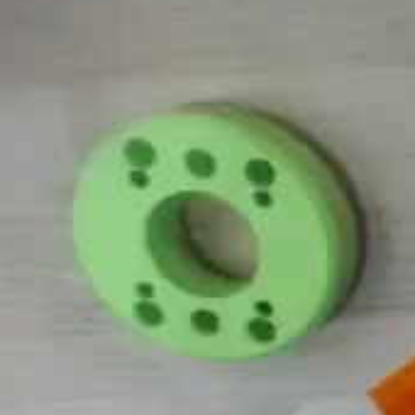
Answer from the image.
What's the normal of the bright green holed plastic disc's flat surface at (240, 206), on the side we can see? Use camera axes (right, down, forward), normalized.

(-0.51, 0.26, -0.82)

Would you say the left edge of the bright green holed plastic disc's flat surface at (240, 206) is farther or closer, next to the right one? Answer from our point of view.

Farther.

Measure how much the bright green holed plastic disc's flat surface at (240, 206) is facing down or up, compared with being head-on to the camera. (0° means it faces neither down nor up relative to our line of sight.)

17 deg down.

